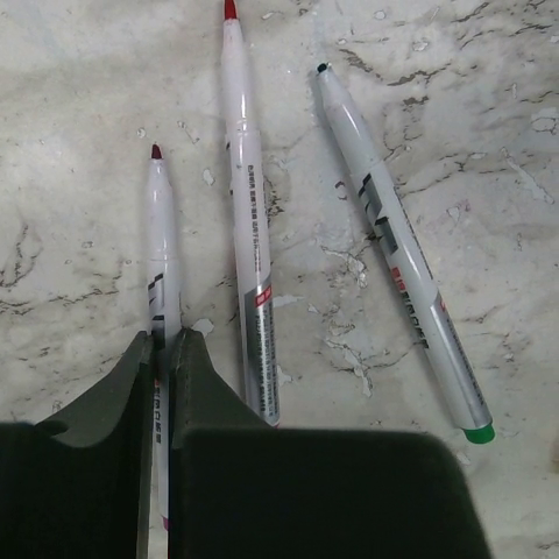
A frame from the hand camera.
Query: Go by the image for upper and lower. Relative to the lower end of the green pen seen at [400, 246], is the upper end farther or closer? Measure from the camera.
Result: Closer.
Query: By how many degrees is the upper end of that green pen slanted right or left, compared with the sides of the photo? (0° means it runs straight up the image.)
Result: Left by 24°.
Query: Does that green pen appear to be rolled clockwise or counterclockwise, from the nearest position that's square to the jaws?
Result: Counterclockwise.
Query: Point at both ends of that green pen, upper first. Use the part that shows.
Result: [320, 64] and [485, 443]
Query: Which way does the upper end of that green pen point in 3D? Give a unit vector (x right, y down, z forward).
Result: [-0.43, -0.86, -0.27]
